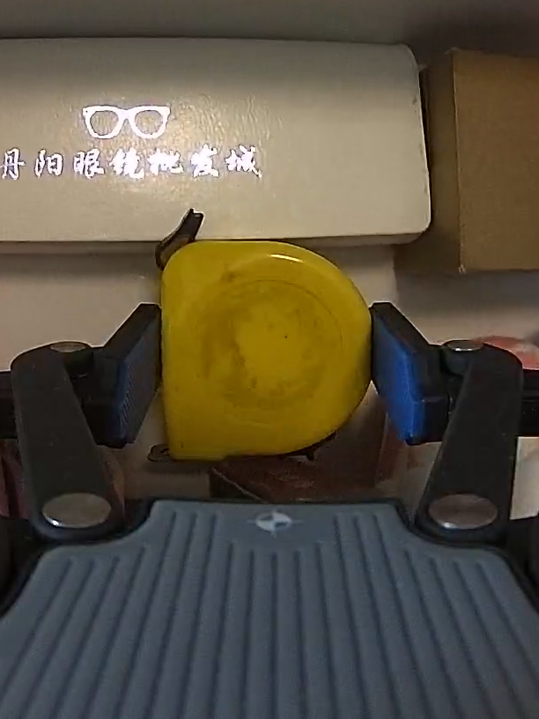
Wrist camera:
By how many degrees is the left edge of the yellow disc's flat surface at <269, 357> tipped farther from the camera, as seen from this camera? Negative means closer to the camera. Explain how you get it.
Normal (right, down, forward): x=0.07, y=0.12, z=-0.99
Result: -4
